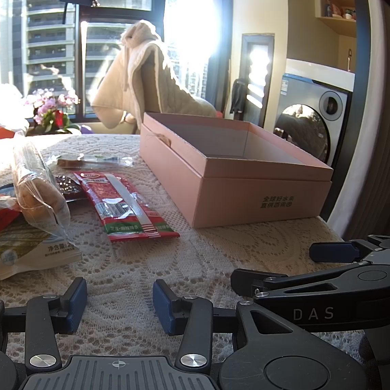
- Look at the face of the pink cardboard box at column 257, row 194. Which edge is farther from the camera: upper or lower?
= the lower edge
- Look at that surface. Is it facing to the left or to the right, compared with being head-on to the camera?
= to the right
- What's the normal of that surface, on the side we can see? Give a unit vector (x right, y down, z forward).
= (0.40, 0.47, -0.79)
